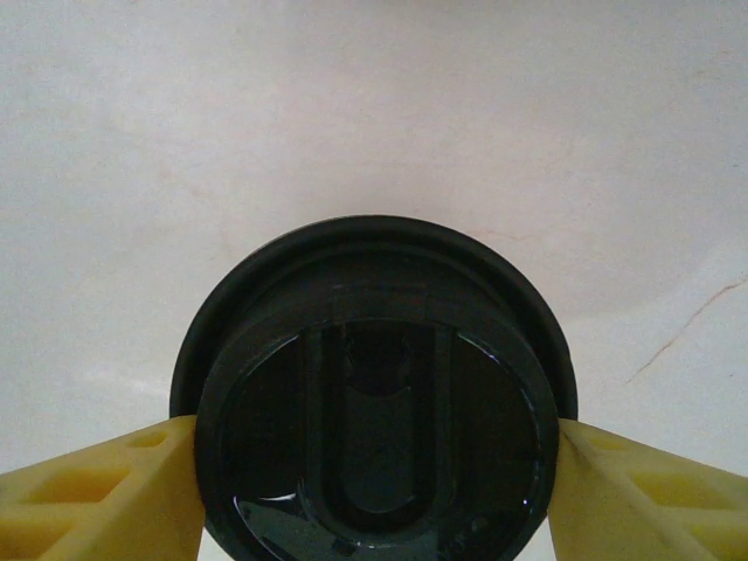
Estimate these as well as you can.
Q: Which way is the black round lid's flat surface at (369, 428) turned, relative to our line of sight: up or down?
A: down
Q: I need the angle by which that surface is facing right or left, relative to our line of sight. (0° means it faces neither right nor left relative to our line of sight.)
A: 0°
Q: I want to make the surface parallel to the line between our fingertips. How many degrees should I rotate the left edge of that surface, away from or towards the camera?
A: turn it away from the camera by 1°
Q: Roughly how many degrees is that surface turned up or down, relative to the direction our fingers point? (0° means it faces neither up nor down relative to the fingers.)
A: up by 18°
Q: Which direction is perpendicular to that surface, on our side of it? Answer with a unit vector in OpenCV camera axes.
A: x=0.01, y=0.15, z=-0.99
